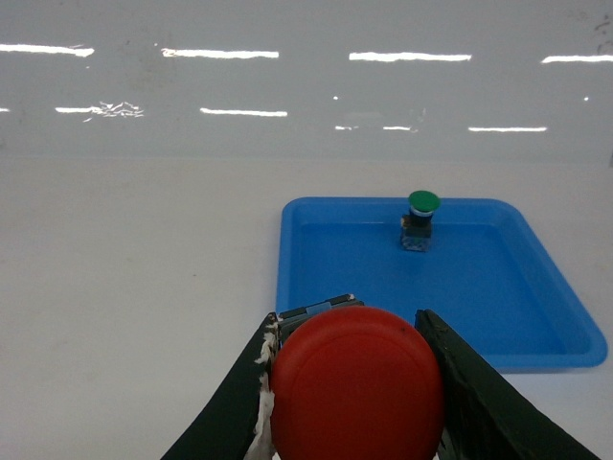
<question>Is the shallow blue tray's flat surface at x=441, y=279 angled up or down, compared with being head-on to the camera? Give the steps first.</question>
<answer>Normal (right, down, forward): x=0.01, y=-0.75, z=-0.66
Result: up</answer>
